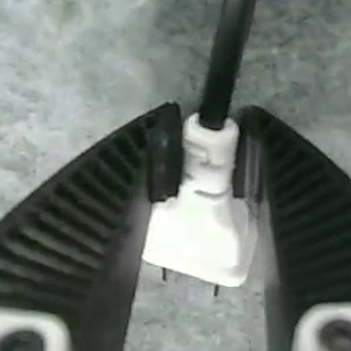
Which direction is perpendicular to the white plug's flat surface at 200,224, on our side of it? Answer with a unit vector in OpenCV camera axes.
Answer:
x=-0.21, y=0.64, z=-0.74
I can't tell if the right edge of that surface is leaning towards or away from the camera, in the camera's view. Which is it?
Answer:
towards
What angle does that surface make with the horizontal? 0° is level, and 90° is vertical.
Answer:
7°
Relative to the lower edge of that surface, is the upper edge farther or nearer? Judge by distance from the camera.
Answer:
nearer
